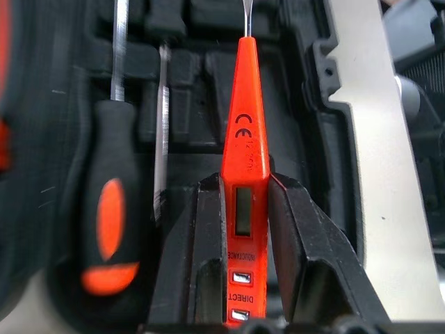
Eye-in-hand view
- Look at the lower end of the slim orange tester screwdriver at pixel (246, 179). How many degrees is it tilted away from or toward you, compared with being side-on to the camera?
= 3 deg toward.
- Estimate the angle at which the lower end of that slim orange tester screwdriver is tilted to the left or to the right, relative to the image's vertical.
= 1 deg left.
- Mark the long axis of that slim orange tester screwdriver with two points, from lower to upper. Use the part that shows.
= (245, 327) and (248, 35)
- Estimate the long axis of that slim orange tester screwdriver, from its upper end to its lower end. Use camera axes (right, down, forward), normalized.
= [-0.02, 1.00, -0.08]
